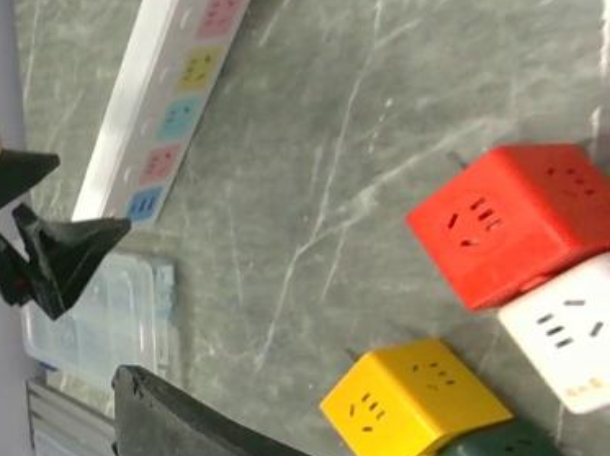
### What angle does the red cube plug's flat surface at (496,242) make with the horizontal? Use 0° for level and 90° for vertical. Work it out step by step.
Normal (right, down, forward): (-0.68, 0.07, -0.73)
Up: (-0.60, 0.18, -0.78)
Result: 8 deg

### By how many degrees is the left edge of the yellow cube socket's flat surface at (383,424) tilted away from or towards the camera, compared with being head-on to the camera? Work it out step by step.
Normal (right, down, forward): (-0.70, 0.07, -0.71)
Result: 41 deg away

